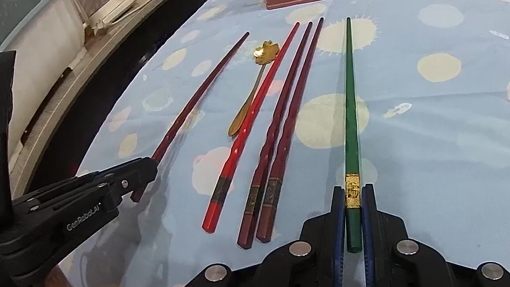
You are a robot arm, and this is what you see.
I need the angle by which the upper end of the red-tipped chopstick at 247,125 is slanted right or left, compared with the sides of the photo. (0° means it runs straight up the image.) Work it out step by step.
Ends: upper 298,22; lower 207,232
Result: Right by 24°
